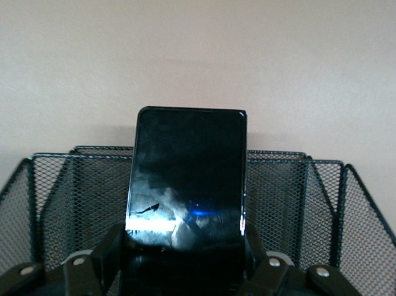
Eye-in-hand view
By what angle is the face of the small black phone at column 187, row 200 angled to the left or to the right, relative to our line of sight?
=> To the left by 5 degrees.
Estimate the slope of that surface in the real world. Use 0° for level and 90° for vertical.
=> 15 degrees.
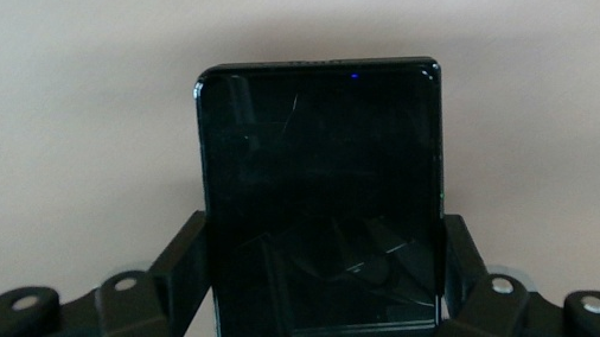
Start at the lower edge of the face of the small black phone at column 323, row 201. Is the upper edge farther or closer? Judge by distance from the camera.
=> Closer.
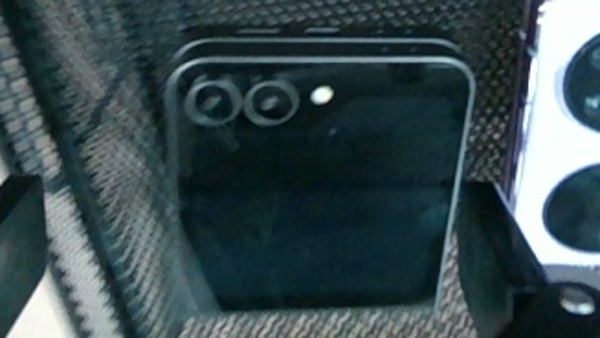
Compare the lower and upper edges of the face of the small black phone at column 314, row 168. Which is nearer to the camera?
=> The upper edge.
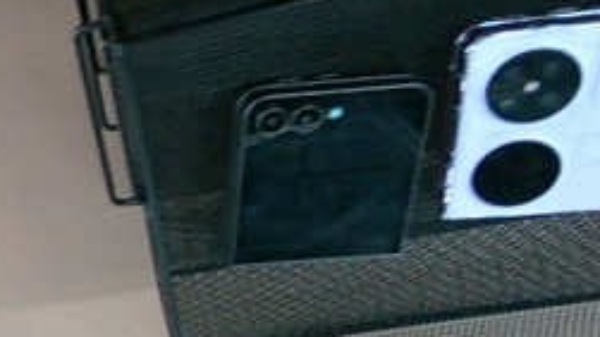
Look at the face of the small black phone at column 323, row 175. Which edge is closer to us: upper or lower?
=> The upper edge.
